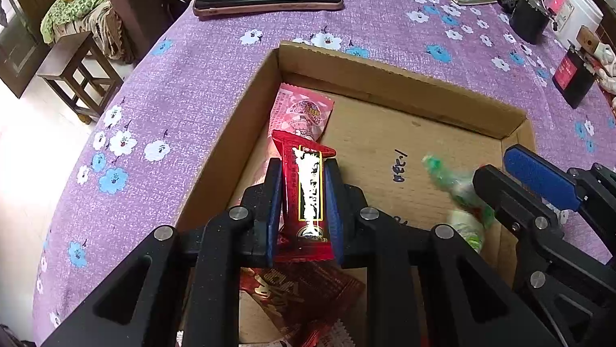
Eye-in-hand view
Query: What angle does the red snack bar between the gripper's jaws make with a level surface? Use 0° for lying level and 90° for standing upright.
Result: 2 degrees
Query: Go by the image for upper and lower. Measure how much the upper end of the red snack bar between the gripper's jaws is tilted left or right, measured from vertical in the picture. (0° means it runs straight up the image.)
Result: 0 degrees
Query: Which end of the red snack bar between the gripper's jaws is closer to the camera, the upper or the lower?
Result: Lower
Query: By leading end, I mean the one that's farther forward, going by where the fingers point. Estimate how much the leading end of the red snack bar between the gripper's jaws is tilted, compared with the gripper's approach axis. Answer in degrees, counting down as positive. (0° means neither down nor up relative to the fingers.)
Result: -42
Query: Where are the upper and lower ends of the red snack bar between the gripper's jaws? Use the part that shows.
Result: (303, 129) and (304, 261)
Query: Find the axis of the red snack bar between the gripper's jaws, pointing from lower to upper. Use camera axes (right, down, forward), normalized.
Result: (-0.02, -0.96, 0.27)
